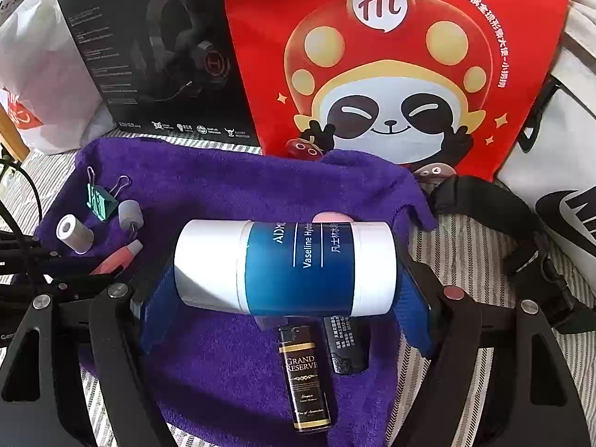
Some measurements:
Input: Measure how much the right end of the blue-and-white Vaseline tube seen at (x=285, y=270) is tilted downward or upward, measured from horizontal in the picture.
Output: 0°.
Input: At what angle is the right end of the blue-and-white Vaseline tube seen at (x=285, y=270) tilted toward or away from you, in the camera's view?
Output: Toward me by 3°.
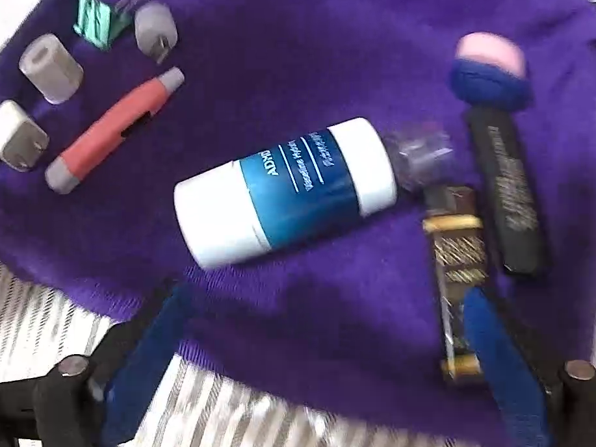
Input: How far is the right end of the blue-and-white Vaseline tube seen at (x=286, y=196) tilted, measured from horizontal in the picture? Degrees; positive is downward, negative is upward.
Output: -19
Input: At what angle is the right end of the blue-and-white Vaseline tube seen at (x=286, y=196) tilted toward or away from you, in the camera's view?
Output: Away from me by 2°.
